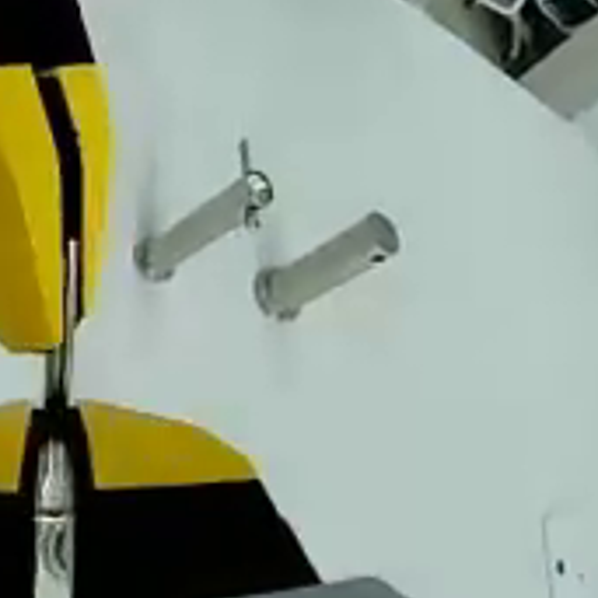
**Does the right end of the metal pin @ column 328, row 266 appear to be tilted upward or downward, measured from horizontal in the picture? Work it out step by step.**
Ends: right column 395, row 226; left column 259, row 304
Result: up

